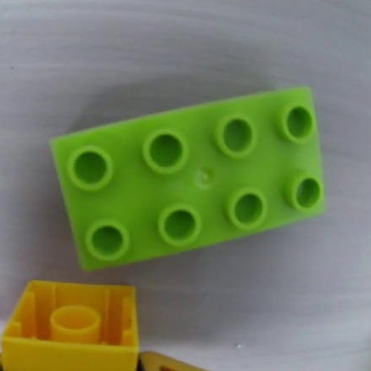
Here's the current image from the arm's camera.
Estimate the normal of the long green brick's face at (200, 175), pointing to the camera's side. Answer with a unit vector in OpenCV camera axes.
[0.15, 0.16, -0.98]
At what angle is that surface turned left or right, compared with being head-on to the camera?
11° right
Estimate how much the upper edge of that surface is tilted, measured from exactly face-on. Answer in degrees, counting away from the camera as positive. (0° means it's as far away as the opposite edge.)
-8
